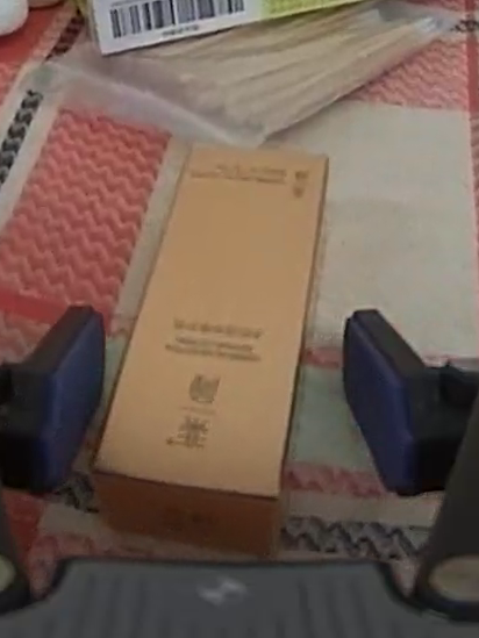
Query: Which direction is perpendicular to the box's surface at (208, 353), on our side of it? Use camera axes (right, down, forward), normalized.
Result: x=-0.05, y=-0.59, z=-0.80
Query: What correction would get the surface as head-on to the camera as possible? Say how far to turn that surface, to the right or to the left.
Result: turn it right by 5°
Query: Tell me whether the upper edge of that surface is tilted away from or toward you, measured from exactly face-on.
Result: away
